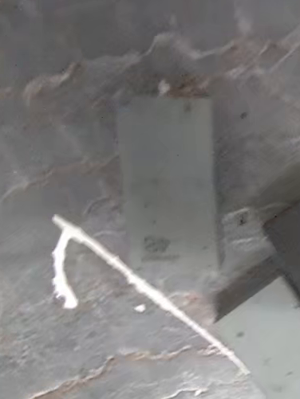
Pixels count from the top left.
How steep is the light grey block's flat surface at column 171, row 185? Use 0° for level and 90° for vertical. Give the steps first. Normal (right, down, forward): x=-0.22, y=0.08, z=-0.97
Up: x=-0.21, y=0.08, z=-0.97
Result: 1°
